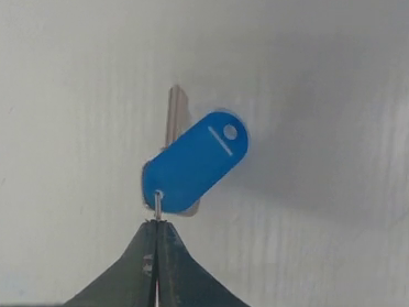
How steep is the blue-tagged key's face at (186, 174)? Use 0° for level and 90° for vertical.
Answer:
17 deg.
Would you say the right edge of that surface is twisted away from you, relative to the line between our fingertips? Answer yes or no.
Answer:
No.
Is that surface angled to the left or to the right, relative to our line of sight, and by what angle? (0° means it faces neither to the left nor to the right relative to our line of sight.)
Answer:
To the left by 14 deg.
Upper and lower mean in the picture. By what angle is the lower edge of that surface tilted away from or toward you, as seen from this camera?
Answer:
Toward me by 2 deg.
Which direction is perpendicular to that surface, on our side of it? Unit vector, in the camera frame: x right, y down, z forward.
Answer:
[-0.21, -0.08, -0.97]
